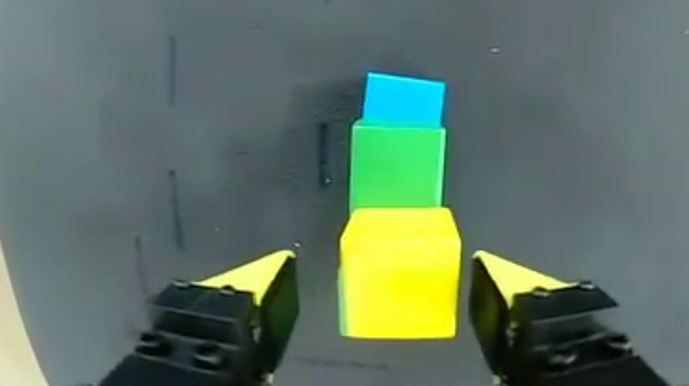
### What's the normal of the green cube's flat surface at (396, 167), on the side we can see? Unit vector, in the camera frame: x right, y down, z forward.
(-0.14, 0.24, -0.96)

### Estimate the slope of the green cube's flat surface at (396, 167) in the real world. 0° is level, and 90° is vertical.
1 degree

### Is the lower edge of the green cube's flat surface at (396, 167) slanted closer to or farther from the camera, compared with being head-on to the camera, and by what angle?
farther from the camera by 10 degrees

